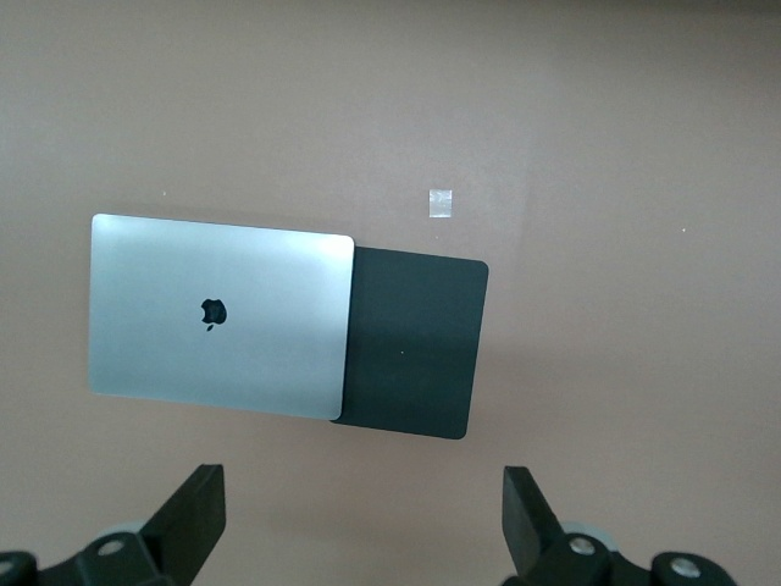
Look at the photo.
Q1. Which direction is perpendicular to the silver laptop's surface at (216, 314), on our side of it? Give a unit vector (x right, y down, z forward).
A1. [-0.07, 0.10, -0.99]

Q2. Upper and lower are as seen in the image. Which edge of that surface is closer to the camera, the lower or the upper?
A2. The upper edge

